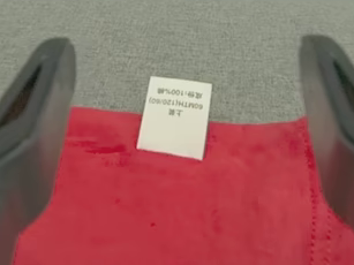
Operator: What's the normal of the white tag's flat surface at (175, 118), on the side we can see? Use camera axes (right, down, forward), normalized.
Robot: x=0.00, y=-0.52, z=-0.85
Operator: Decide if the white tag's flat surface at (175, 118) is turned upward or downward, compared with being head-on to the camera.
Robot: up
